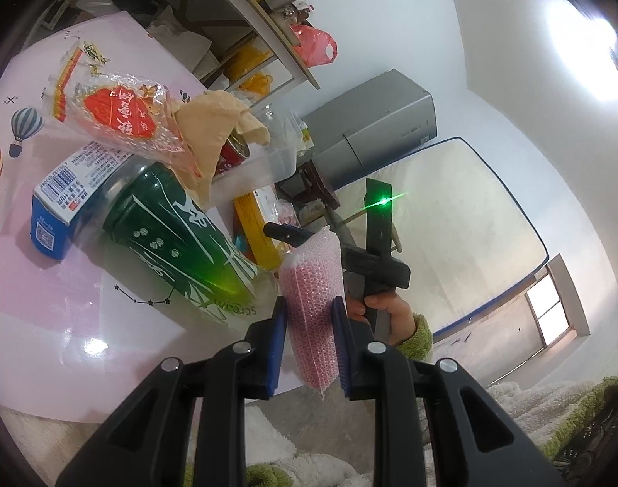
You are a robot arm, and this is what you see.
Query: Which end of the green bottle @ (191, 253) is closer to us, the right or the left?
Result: The left end.
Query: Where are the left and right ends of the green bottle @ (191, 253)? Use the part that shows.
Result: (125, 180) and (266, 319)
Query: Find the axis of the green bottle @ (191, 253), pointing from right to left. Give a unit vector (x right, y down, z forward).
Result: x=-0.50, y=-0.68, z=-0.54
